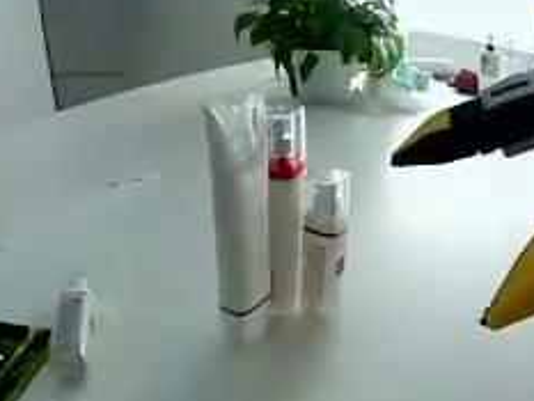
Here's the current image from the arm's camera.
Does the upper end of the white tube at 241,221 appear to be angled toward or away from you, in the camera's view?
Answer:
toward
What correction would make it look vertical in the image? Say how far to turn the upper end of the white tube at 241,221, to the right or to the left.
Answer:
turn it right by 3 degrees
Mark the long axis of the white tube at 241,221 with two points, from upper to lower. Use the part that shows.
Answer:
234,102 and 245,340
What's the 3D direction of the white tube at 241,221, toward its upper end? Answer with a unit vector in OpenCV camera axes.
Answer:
[-0.01, -0.92, -0.38]
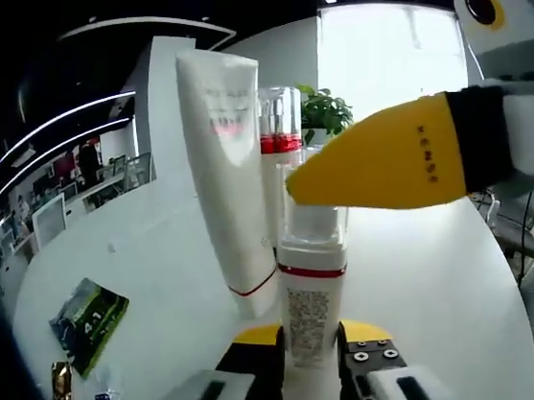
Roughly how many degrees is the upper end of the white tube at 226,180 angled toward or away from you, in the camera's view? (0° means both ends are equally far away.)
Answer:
toward by 17 degrees
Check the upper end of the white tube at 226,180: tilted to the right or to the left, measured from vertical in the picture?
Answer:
left
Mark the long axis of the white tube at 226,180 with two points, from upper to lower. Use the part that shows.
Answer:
216,46 and 261,314
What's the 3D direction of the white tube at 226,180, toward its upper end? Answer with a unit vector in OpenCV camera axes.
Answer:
[-0.14, -0.94, -0.31]
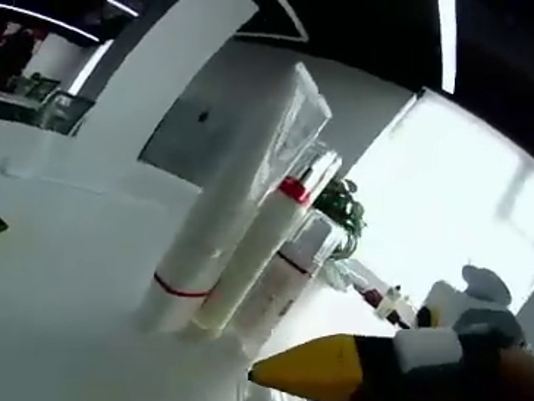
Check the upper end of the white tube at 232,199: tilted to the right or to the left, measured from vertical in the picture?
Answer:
right
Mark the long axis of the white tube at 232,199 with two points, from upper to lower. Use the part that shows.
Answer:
325,80 and 155,333
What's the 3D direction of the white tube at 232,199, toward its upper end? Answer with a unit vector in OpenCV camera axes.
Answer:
[0.56, -0.83, 0.02]
